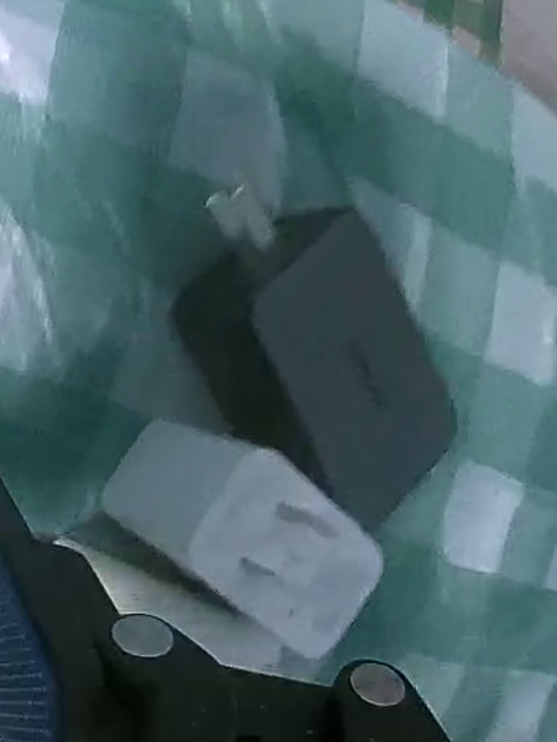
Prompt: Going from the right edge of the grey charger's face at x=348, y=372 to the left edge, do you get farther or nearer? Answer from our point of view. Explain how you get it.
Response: Normal (right, down, forward): x=0.56, y=0.04, z=-0.83
Result: nearer

